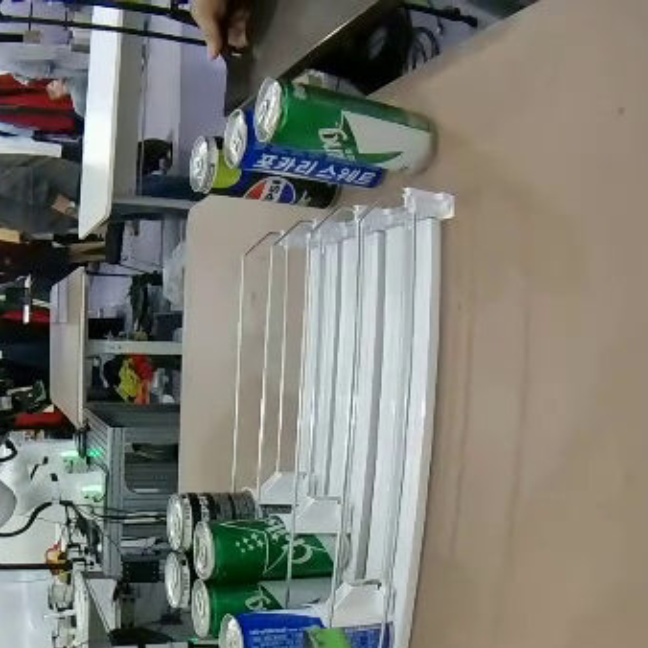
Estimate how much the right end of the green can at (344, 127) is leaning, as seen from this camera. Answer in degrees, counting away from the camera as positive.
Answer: 22
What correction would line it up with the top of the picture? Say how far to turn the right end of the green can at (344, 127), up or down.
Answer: Turn it up by 13°.
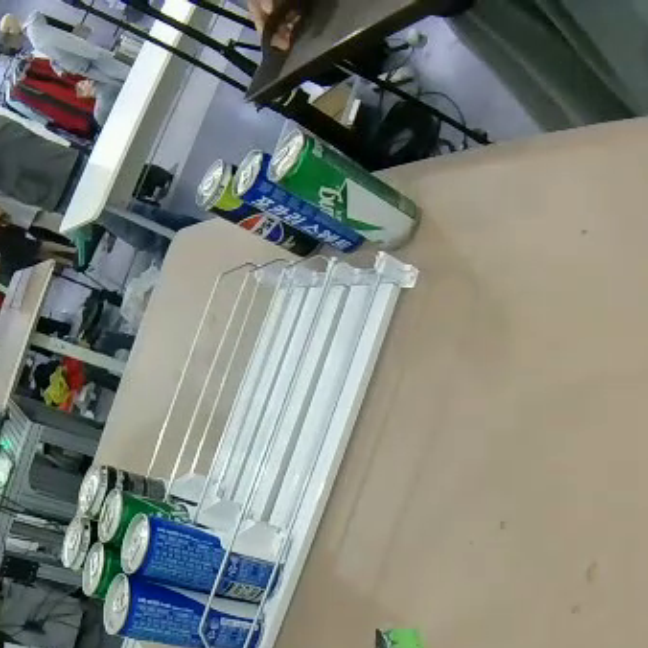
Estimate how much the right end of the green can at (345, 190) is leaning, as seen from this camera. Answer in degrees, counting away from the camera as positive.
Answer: 24
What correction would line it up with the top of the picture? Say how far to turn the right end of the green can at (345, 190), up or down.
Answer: Turn it up by 33°.
